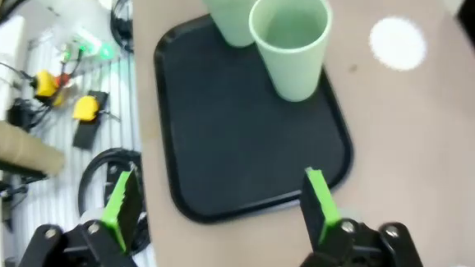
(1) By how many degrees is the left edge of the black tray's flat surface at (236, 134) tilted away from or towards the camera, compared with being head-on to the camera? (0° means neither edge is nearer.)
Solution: 13° away.
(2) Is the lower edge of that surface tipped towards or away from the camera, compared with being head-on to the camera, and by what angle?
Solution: 16° towards.
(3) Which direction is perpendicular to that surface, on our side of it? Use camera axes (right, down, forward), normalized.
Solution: [-0.21, -0.27, -0.94]
